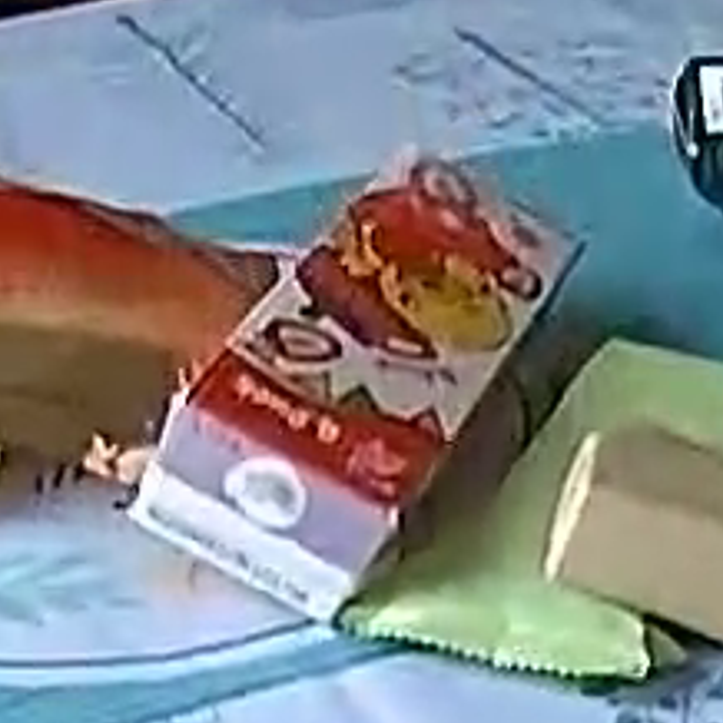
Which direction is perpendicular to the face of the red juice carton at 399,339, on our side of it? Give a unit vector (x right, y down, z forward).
[0.36, -0.72, -0.60]
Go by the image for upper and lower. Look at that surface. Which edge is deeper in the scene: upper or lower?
Upper.
